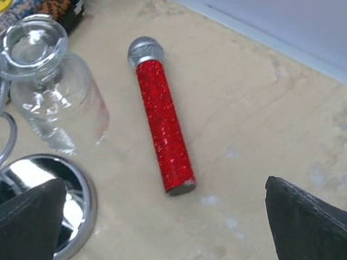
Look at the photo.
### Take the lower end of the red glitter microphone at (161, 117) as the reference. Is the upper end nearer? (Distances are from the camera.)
No.

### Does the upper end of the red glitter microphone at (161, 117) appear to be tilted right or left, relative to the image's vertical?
Left.

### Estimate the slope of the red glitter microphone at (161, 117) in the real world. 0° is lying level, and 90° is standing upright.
3°.

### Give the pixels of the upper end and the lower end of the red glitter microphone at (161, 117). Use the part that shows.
(140, 37) and (181, 194)

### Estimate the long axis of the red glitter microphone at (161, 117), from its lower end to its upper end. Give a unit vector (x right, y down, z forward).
x=-0.23, y=-0.87, z=0.43

